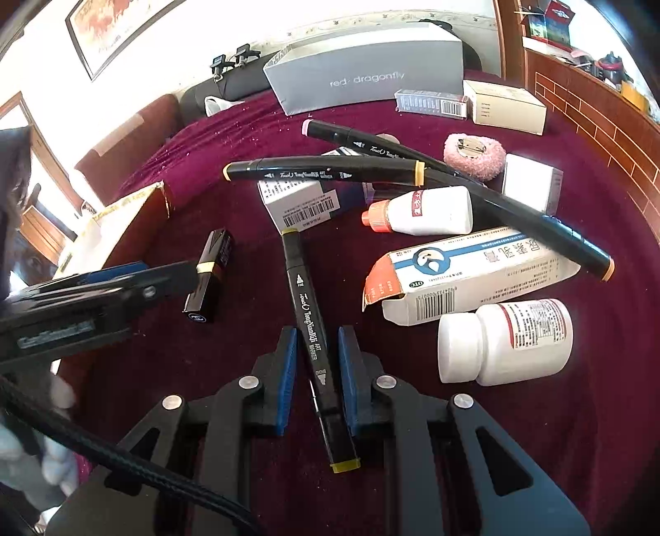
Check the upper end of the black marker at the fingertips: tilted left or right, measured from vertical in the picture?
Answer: left
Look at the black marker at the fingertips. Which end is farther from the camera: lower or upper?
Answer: upper
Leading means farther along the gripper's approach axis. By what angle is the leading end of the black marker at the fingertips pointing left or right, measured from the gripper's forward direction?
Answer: 15 degrees left
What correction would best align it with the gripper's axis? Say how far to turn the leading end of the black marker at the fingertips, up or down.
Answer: turn it 36 degrees down
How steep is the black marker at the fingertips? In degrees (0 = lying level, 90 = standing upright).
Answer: 0 degrees
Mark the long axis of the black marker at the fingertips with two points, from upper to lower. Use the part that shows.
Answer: (288, 229) and (347, 471)
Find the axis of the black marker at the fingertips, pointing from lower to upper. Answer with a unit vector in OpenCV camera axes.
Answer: x=-0.25, y=-0.74, z=0.62
